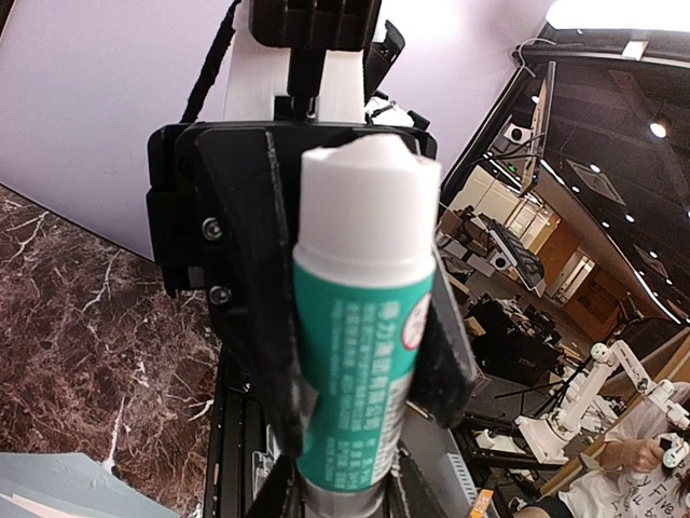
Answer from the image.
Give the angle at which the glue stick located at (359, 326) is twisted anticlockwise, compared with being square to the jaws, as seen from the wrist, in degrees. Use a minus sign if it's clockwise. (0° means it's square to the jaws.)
-4
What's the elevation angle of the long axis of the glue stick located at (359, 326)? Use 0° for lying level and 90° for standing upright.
62°
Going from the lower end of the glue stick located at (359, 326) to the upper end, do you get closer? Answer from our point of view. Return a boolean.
true
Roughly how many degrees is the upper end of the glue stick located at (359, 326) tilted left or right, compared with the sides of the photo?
right by 5°
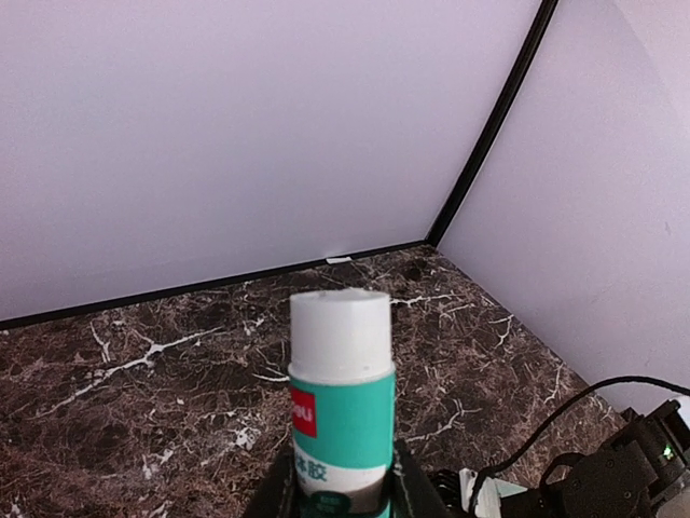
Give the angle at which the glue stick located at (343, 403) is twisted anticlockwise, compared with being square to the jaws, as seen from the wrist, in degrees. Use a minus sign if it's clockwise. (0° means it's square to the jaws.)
0
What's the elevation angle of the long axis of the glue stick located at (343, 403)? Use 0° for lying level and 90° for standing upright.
51°
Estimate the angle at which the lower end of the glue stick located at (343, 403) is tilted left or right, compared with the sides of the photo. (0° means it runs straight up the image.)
right by 1°
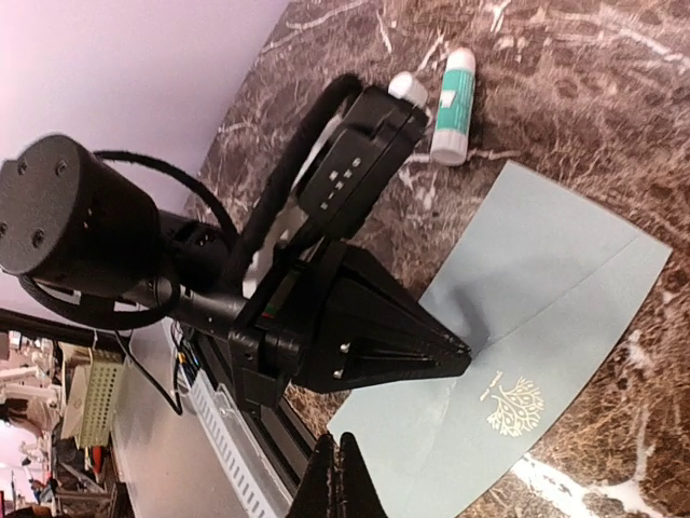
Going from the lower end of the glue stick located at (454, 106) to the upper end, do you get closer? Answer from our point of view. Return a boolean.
false
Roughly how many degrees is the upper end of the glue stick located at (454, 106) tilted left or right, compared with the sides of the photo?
right by 8°
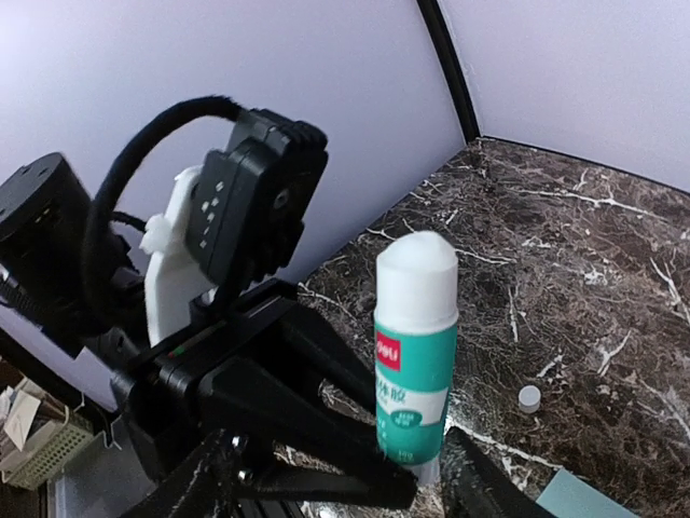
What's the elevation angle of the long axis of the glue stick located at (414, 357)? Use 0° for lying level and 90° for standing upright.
58°
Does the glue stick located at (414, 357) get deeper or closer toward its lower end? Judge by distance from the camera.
deeper
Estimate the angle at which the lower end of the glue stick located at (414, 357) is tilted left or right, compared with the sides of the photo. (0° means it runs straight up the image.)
left by 3°
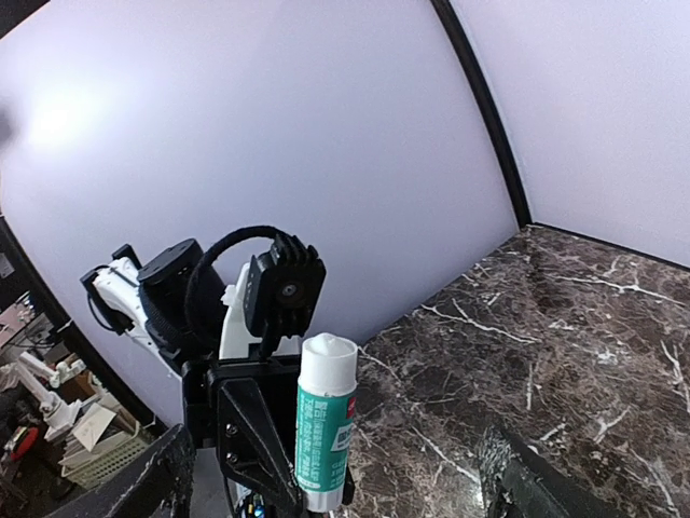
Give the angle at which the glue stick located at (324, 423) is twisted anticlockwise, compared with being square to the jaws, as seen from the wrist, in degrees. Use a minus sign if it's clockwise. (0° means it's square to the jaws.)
-6
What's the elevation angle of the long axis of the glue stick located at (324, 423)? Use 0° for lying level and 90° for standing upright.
54°
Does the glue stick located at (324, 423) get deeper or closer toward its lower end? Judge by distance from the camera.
deeper
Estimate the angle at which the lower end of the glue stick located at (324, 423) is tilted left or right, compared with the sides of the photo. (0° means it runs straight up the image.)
left by 6°
